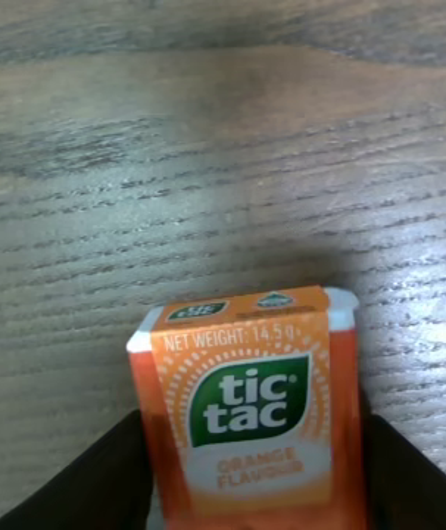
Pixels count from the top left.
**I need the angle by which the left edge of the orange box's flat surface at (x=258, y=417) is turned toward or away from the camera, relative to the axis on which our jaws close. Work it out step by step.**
Normal (right, down, forward): (-0.08, 0.15, -0.98)
Line between the fingertips: (0.99, 0.01, -0.12)
Result: toward the camera by 2°

